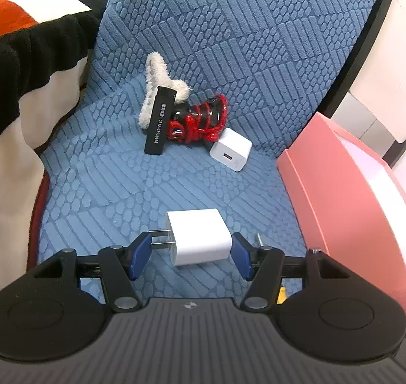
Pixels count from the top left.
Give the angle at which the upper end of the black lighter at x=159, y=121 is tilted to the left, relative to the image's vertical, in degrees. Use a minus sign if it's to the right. -12
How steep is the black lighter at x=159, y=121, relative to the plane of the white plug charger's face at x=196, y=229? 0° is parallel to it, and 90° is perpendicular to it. 74°
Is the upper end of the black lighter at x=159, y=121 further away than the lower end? No
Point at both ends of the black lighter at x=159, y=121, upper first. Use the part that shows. x=167, y=87 and x=152, y=155
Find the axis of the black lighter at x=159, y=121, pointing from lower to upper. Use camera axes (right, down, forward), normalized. (0.25, -0.87, -0.42)
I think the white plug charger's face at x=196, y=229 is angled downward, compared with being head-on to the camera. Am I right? No
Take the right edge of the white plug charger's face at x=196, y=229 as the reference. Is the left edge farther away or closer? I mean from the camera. Closer
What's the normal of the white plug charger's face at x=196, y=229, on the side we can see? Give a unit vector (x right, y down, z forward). (0.15, -0.75, -0.65)
